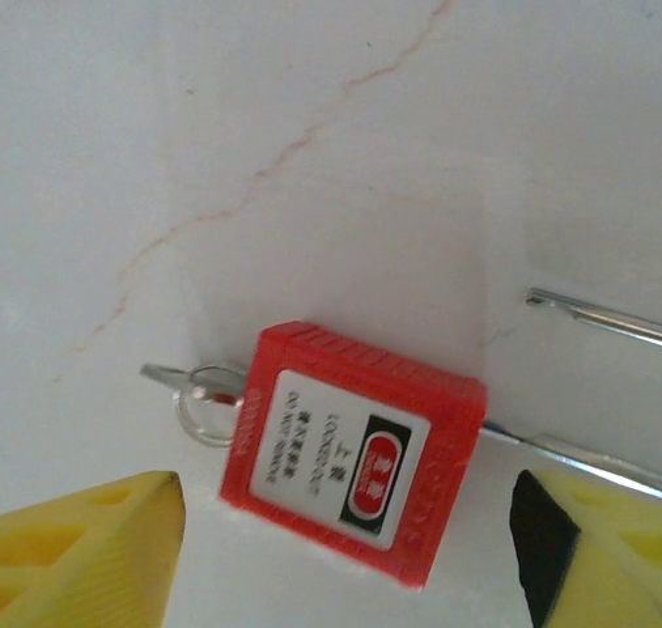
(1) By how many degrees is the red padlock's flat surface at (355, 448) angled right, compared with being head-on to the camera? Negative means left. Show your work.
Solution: Normal (right, down, forward): (-0.30, 0.08, -0.95)
Result: -16
